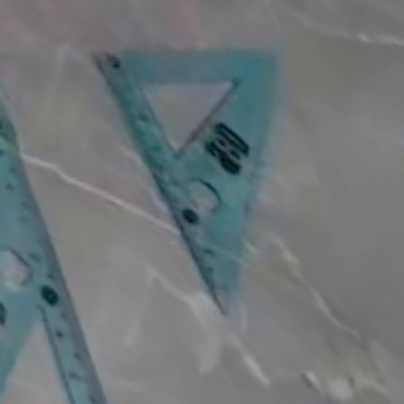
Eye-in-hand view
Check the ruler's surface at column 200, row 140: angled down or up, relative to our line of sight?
Up
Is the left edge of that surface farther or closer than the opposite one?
Closer
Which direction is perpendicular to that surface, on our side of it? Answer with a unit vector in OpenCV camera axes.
(0.58, -0.46, -0.67)
